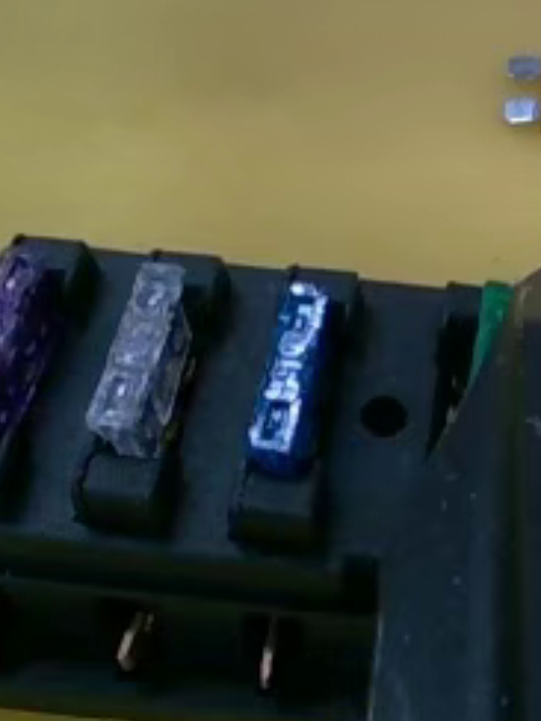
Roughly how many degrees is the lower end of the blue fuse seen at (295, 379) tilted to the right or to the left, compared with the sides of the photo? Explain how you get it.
Ends: lower (274, 476); upper (315, 285)
Result: 12° left

